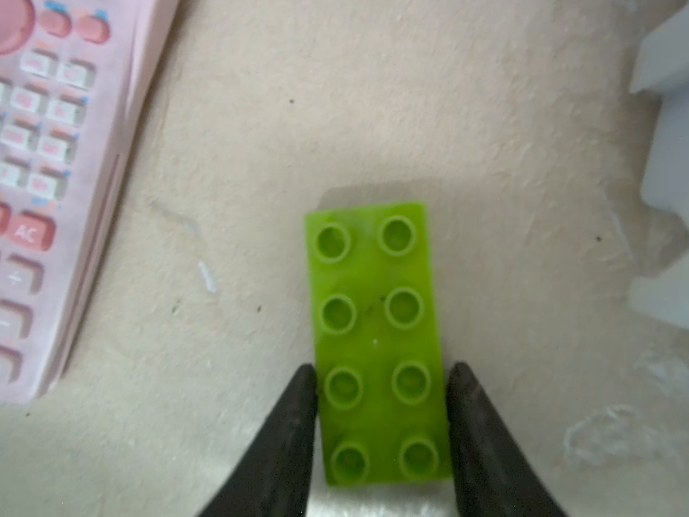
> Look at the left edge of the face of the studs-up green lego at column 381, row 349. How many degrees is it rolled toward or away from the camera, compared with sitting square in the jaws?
3 degrees away.
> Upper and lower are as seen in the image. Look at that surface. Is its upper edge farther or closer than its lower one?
Closer.
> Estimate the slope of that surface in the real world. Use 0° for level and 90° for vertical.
2 degrees.
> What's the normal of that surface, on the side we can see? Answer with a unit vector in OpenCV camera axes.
(-0.15, 0.08, -0.99)
